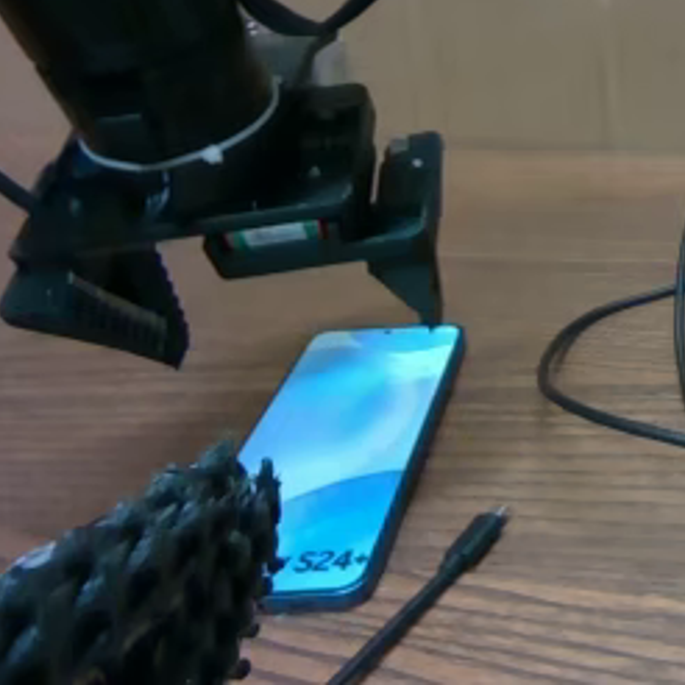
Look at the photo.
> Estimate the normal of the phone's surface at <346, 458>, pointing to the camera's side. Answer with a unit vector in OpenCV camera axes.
x=-0.24, y=-0.81, z=-0.53
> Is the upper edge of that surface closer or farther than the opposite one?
Farther
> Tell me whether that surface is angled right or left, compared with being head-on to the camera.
Left
